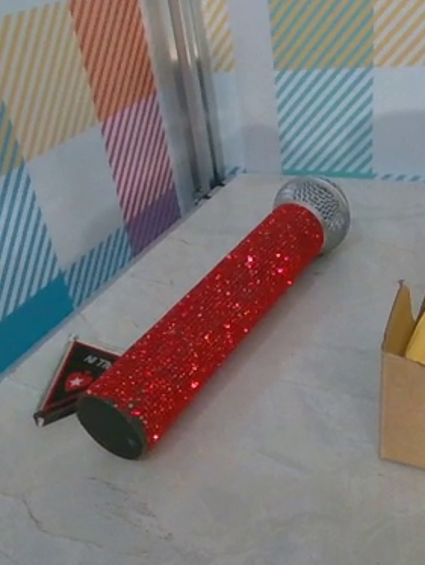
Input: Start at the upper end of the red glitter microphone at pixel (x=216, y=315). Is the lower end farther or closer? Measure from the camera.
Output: closer
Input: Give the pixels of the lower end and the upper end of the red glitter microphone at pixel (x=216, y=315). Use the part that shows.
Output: (x=101, y=445) and (x=333, y=183)
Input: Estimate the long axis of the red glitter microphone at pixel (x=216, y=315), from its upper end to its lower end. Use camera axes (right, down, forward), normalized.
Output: x=-0.51, y=0.54, z=-0.67
